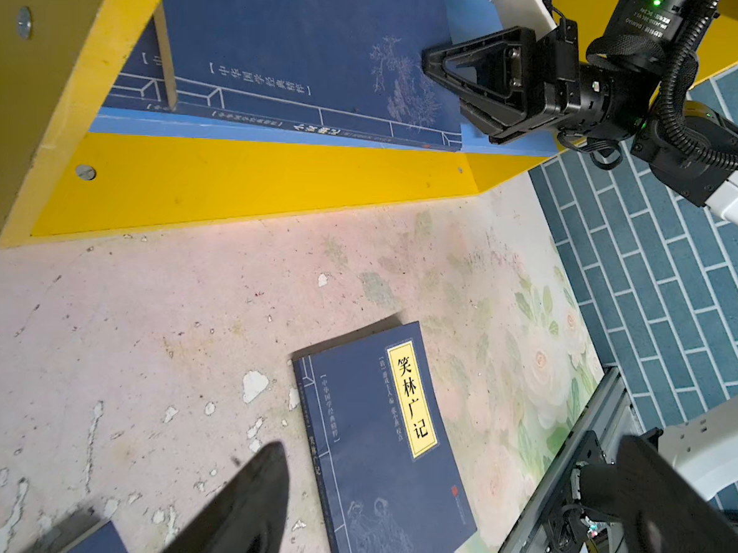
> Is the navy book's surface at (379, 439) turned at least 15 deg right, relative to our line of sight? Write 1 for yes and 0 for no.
1
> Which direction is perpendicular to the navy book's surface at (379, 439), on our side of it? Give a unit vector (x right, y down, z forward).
x=0.56, y=-0.26, z=-0.78
